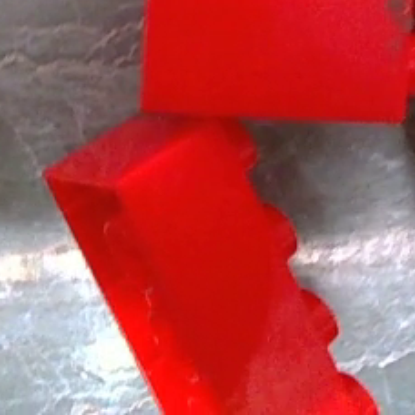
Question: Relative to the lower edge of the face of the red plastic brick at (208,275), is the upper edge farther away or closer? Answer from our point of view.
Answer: Closer

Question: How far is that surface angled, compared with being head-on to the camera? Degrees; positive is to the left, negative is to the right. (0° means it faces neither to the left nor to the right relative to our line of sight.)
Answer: -17

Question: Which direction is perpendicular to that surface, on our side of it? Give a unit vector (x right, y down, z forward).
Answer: x=0.28, y=0.31, z=-0.91

